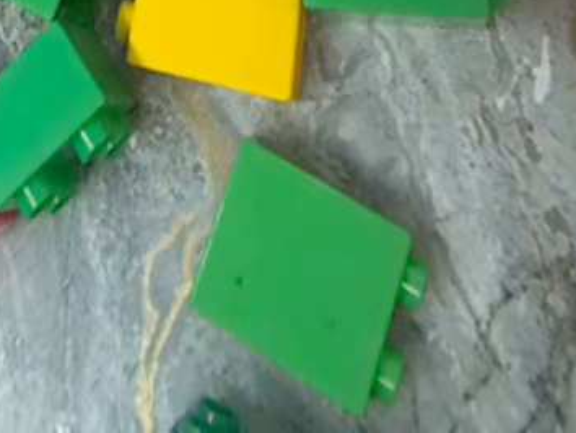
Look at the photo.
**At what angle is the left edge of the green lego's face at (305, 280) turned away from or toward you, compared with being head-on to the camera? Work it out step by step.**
Normal (right, down, forward): x=-0.12, y=0.07, z=-0.99
Result: away by 7 degrees

